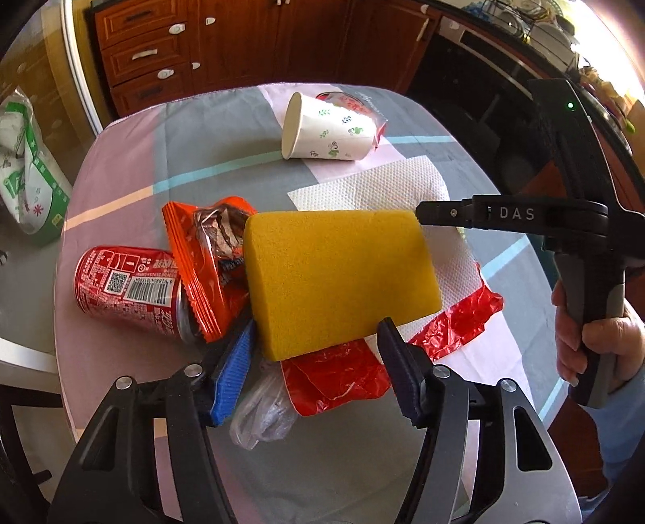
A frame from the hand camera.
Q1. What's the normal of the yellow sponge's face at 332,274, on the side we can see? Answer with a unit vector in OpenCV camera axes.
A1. [0.38, -0.23, -0.90]

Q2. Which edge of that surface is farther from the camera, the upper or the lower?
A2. upper

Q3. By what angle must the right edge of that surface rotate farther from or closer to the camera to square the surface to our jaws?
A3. turn it closer to the camera by 20 degrees

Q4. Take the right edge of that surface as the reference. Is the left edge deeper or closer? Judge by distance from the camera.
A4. closer

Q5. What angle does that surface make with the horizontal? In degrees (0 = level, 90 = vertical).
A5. 15 degrees

